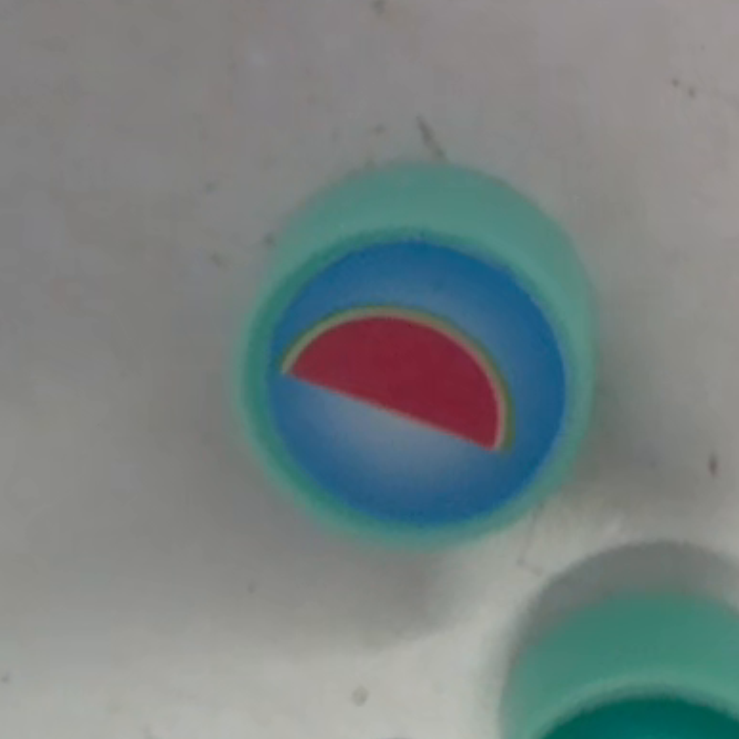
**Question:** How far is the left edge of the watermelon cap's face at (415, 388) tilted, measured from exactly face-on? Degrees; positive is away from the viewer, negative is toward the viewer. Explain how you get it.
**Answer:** Normal (right, down, forward): [-0.15, 0.49, -0.86]
Result: 8

